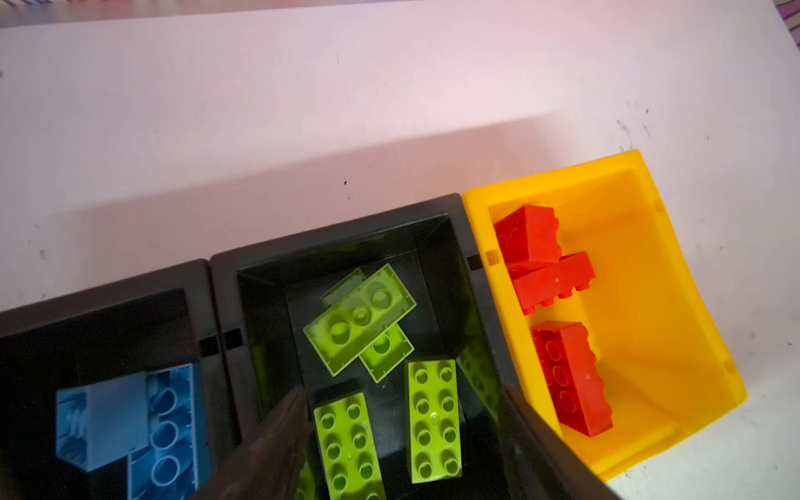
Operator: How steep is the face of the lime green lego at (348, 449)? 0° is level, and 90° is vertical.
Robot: 3 degrees
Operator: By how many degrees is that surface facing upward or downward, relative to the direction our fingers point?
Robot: Up by 40 degrees
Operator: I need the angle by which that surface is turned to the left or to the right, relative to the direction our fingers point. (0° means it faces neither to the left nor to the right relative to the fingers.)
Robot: Right by 14 degrees
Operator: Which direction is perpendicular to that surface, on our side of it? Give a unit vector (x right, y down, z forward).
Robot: (0.19, -0.21, -0.96)
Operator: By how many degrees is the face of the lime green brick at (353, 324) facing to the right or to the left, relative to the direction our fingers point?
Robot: Right by 12 degrees
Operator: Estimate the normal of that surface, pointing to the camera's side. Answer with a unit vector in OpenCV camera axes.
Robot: (0.17, -0.17, -0.97)
